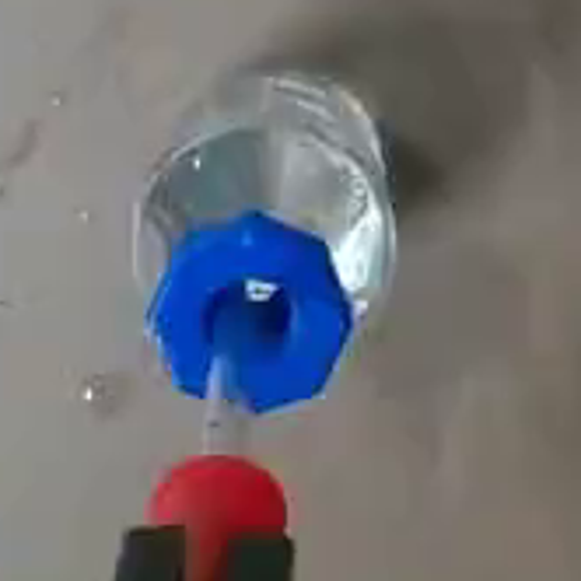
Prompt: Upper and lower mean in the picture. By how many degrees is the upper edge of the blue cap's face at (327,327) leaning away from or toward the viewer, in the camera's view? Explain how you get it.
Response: Normal (right, down, forward): x=-0.02, y=0.25, z=-0.97
Result: 16 degrees toward

